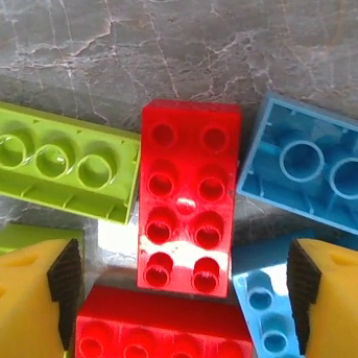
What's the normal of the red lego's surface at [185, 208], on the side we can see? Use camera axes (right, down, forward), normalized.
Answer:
(-0.13, 0.33, -0.94)
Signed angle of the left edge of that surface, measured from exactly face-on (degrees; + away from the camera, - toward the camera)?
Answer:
7
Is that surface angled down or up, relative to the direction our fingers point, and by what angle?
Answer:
Up by 17°
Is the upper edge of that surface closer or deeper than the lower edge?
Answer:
Closer
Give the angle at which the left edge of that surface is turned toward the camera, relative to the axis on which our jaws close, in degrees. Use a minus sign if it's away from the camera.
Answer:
-7
